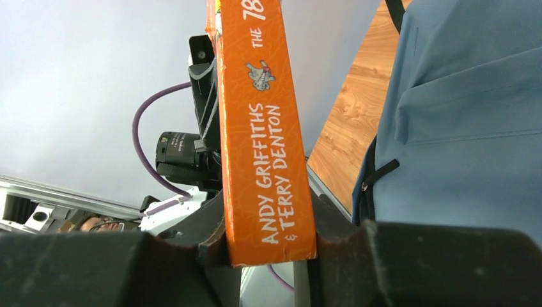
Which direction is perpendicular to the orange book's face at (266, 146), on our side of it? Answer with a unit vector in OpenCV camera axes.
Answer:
[0.17, -0.31, -0.93]
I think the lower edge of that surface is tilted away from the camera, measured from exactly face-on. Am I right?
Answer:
Nope.
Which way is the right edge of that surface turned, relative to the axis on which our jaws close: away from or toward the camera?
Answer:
Away.
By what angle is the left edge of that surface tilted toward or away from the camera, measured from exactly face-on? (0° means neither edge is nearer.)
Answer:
10 degrees toward.
